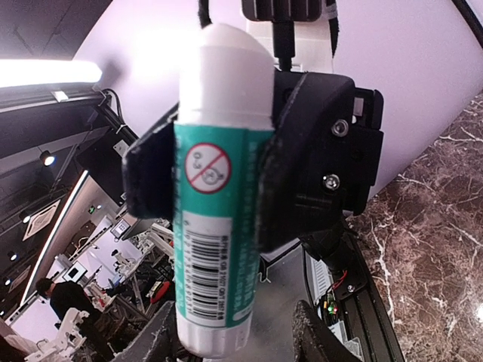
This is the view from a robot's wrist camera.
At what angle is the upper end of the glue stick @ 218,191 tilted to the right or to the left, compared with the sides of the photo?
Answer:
4 degrees right.
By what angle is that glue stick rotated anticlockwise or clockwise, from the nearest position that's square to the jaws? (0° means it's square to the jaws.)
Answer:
5 degrees clockwise.
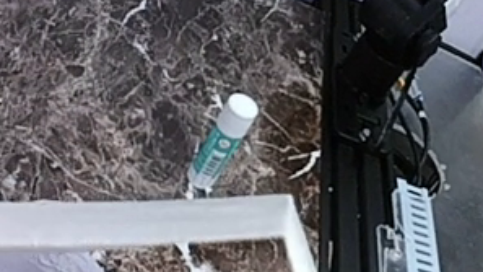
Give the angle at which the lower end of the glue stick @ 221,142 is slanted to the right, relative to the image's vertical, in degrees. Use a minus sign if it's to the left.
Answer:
-31
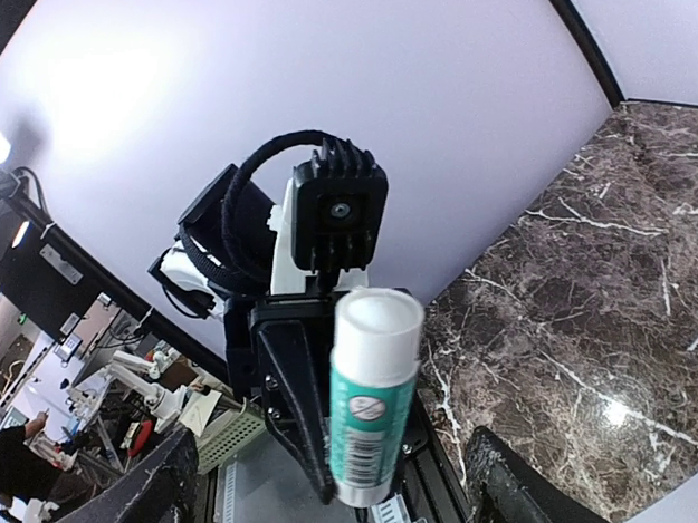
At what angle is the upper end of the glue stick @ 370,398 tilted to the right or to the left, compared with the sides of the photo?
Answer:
5 degrees right.
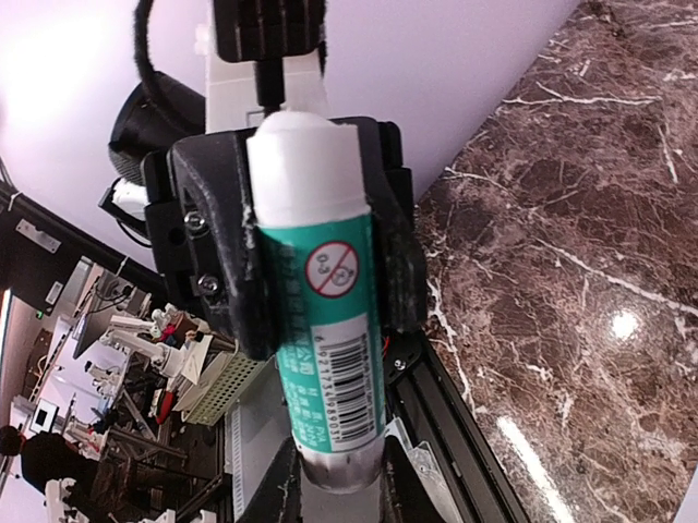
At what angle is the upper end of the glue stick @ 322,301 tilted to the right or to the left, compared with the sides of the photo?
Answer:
9 degrees left.
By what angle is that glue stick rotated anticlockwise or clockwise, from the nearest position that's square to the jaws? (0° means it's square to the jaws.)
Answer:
7 degrees anticlockwise.
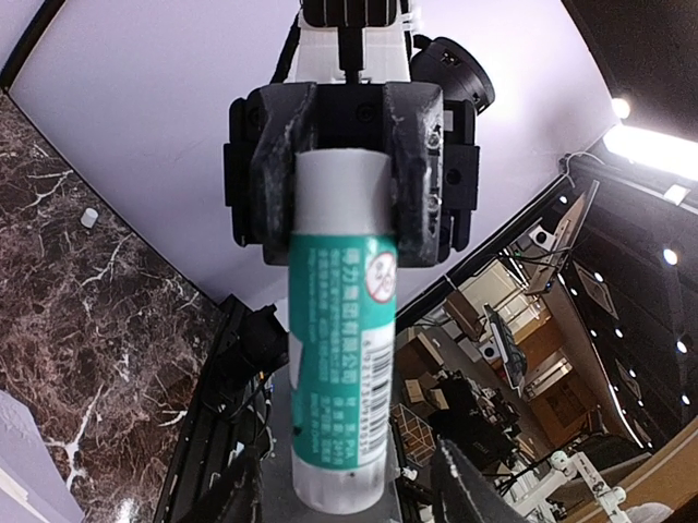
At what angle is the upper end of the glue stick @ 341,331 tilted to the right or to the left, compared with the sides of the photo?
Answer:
0 degrees.
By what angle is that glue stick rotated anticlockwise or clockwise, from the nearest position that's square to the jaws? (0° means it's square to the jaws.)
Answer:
1 degree clockwise.
